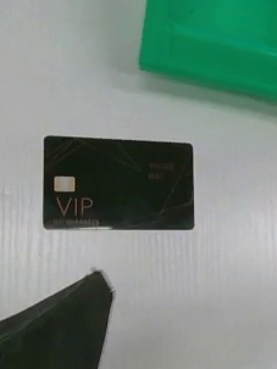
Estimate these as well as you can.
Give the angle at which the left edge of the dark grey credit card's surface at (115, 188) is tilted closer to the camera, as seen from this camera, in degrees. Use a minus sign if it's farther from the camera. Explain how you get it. Normal (right, down, forward): x=0.08, y=-0.21, z=-0.97
Result: 2
